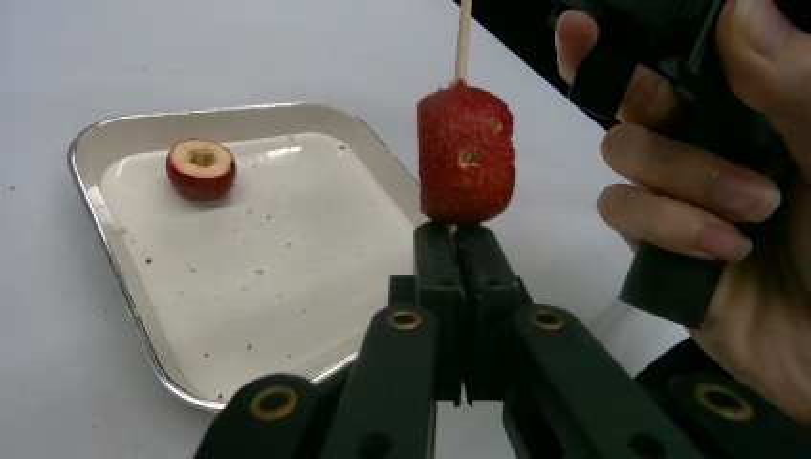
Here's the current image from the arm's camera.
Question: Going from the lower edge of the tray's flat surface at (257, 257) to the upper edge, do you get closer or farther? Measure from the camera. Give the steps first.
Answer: Normal (right, down, forward): x=0.37, y=-0.64, z=-0.68
Result: farther

